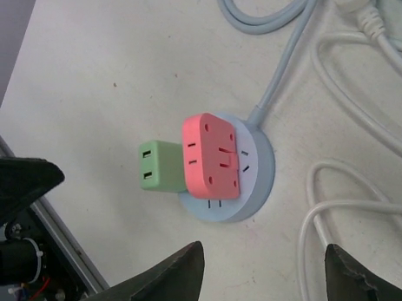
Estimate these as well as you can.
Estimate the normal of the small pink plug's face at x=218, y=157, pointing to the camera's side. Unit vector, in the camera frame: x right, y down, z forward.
[0.77, -0.17, -0.61]
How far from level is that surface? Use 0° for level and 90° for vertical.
88 degrees
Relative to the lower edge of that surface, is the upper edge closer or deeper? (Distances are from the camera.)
deeper
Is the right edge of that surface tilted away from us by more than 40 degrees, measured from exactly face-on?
yes
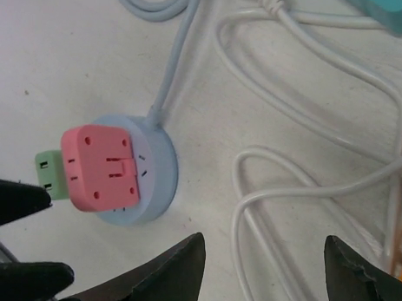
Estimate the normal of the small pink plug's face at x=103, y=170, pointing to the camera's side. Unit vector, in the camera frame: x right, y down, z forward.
[0.84, -0.12, -0.53]
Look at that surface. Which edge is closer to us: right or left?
left
